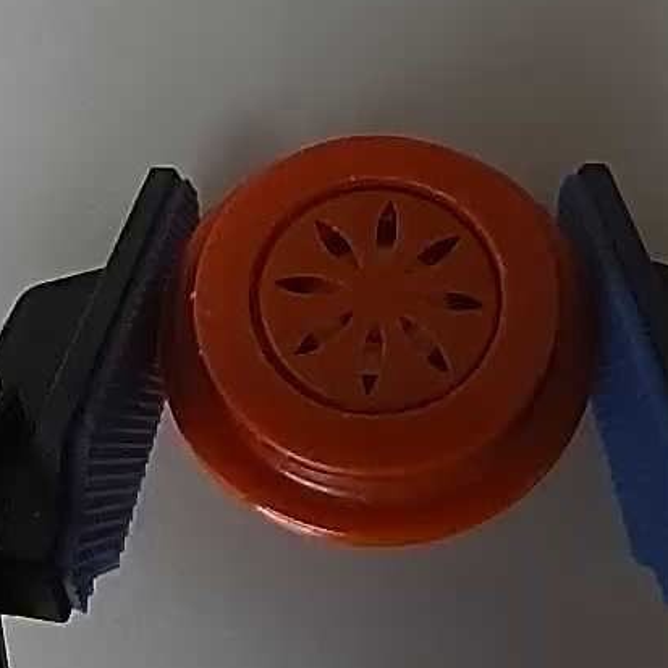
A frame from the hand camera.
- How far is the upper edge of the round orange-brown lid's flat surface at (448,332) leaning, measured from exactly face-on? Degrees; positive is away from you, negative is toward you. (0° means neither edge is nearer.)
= 17
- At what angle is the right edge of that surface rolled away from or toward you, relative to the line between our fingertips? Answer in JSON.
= {"direction": "none", "degrees": 0}
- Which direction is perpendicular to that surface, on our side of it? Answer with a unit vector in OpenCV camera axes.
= [-0.03, -0.28, -0.96]
